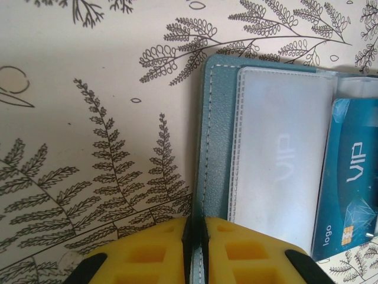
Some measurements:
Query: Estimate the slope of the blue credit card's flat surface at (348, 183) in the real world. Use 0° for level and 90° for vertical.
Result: 4°
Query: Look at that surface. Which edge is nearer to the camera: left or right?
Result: the left edge
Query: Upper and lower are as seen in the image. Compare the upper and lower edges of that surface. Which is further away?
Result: the lower edge
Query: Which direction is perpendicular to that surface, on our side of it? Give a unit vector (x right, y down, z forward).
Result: (0.36, 0.19, -0.91)
